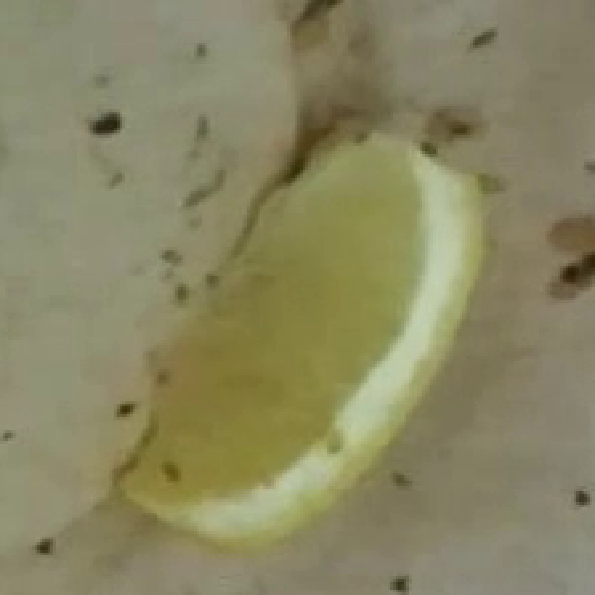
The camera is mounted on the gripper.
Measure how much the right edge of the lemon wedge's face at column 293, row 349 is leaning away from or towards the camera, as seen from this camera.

12 degrees towards

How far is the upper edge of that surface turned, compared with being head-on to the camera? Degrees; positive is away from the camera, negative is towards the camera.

6

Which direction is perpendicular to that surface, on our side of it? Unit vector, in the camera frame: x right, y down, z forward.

[-0.21, -0.12, -0.97]

